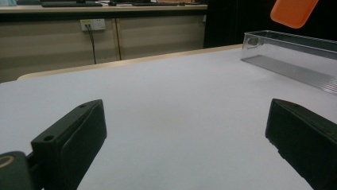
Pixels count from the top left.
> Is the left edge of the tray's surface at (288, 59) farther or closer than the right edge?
Farther
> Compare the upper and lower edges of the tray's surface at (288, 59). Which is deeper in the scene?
Lower
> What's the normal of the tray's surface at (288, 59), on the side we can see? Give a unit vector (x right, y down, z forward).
x=-0.87, y=0.28, z=-0.40
